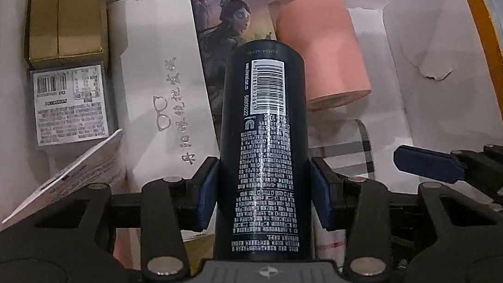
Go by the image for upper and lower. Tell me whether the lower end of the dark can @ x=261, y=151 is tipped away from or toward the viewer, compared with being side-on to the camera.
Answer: toward
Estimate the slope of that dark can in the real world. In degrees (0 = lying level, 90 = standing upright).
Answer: 15°
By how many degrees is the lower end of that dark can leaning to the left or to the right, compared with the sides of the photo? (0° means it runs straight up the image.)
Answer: 1° left
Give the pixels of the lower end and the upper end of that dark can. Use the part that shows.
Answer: x=259, y=261 and x=264, y=39
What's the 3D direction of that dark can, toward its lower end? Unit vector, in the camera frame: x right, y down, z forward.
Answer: (-0.04, 0.90, -0.43)
